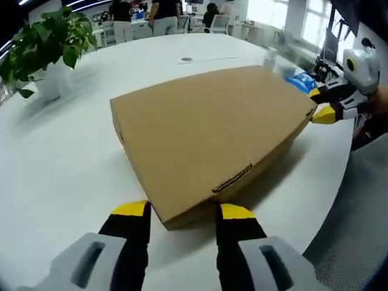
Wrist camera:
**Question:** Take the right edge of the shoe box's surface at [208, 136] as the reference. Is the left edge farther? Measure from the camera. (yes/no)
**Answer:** No

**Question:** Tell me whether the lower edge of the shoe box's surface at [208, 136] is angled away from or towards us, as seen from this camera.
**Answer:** Towards

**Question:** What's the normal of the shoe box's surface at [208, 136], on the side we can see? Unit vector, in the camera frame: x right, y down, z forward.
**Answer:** [0.07, -0.61, -0.79]

